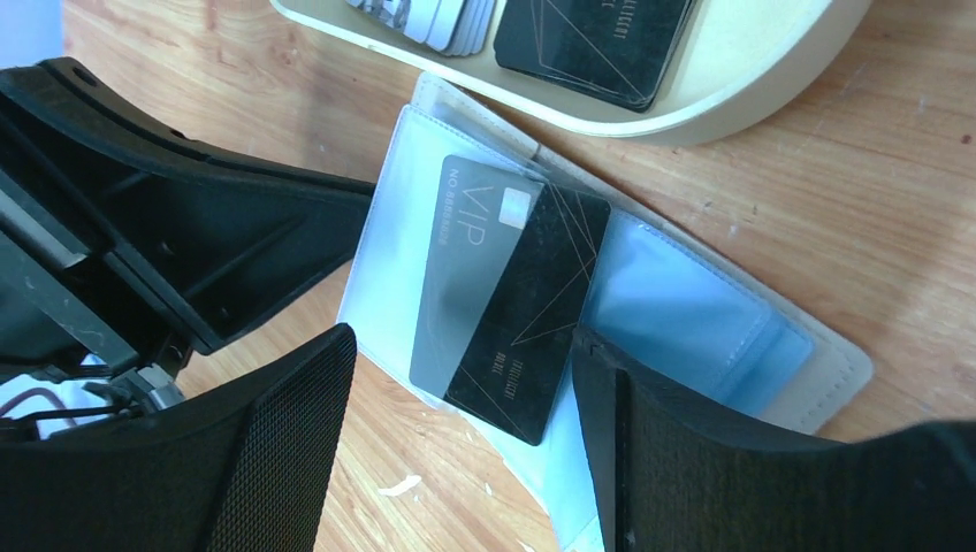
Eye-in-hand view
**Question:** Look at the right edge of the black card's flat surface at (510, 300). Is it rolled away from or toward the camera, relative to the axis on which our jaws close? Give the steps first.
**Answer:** Normal (right, down, forward): [-0.54, 0.18, -0.82]
Line between the fingertips: [1.00, 0.00, 0.01]
Result: toward the camera

